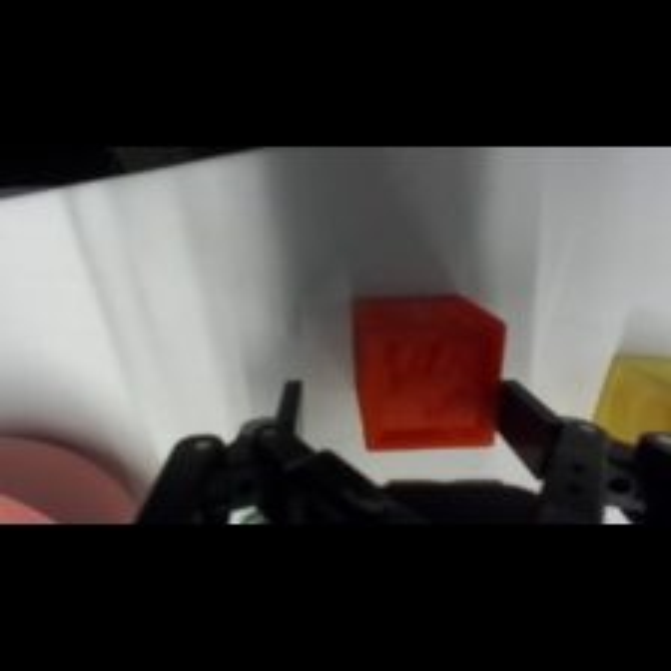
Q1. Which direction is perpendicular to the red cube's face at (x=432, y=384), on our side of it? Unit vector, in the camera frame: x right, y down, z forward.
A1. (-0.01, 0.28, -0.96)

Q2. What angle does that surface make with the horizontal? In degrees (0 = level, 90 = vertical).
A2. 1°

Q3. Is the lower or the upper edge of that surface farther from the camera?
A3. the lower edge

